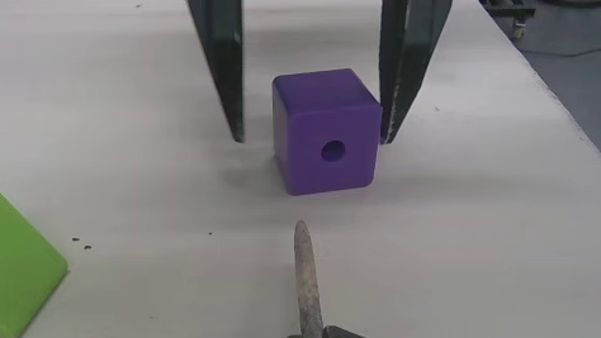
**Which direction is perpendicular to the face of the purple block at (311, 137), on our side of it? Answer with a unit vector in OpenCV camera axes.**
x=0.20, y=0.46, z=-0.86

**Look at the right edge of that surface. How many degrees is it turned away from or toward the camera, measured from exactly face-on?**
14° away.

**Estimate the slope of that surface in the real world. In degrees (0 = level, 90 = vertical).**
86°.

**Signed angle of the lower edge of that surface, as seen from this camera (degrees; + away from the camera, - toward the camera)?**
25

